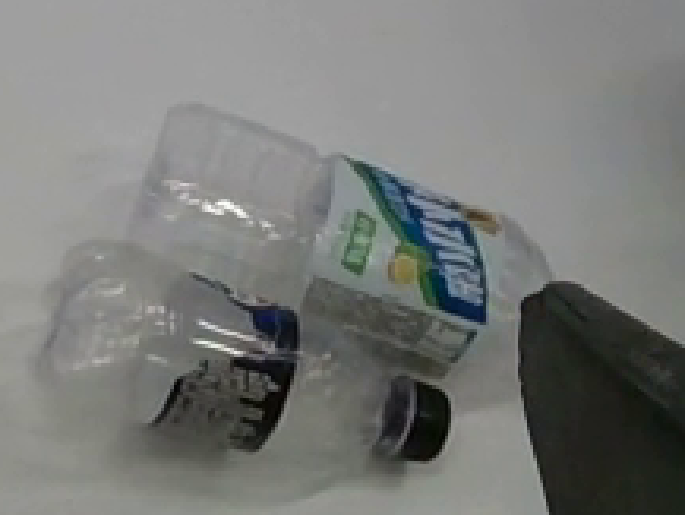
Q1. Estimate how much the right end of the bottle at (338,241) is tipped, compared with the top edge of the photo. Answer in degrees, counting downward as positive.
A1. 20

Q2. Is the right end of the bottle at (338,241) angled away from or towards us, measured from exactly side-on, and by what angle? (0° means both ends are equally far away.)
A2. 7° away.

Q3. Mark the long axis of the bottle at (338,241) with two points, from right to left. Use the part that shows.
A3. (534,314) and (147,170)

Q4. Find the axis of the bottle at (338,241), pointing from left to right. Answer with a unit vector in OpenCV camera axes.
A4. [0.93, 0.34, 0.13]

